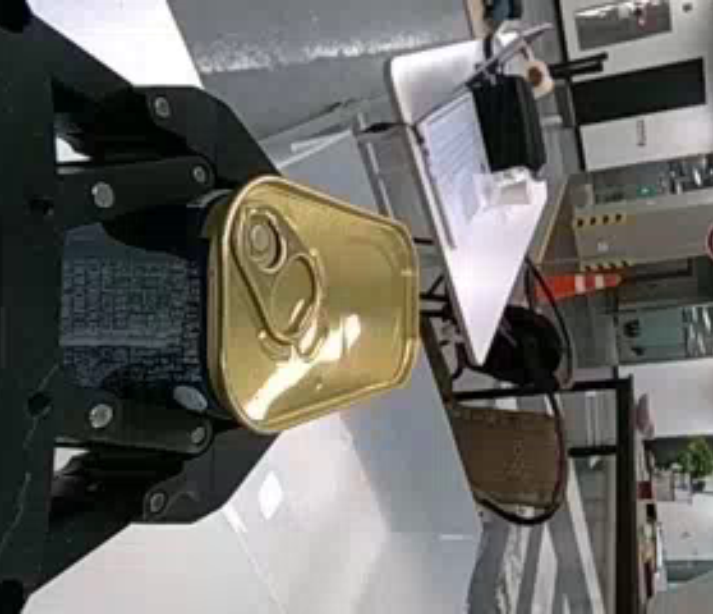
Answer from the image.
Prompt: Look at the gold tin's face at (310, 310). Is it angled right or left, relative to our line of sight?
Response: right

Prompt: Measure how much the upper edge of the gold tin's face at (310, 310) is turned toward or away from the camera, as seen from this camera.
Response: 2° away

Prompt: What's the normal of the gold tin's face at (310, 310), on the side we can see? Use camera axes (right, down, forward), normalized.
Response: (0.76, -0.03, -0.65)

